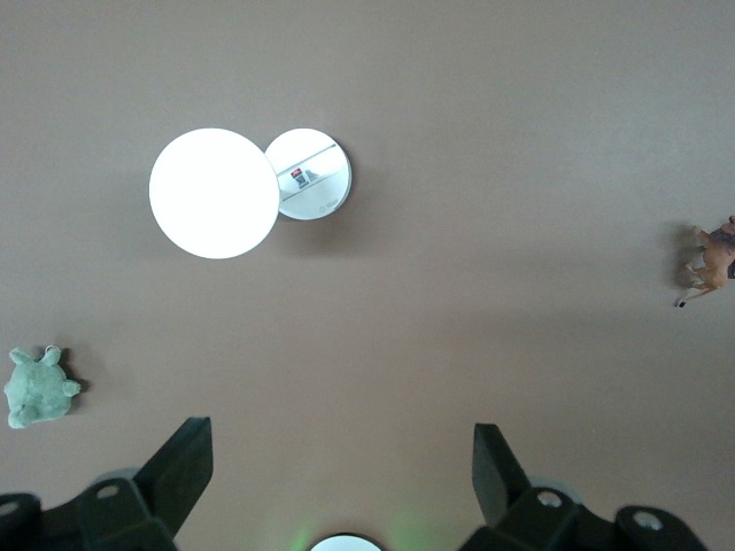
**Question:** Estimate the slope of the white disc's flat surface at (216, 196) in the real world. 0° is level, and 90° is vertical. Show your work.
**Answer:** Normal (right, down, forward): (0.07, 0.13, -0.99)
Up: (-0.06, 0.17, -0.98)
Result: 8 degrees

